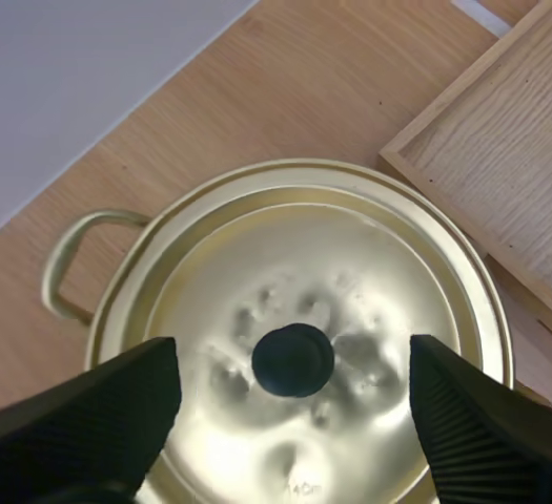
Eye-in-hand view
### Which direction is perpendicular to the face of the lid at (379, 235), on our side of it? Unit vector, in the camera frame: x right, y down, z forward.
(-0.19, -0.21, -0.96)

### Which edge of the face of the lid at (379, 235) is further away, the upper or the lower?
Upper.

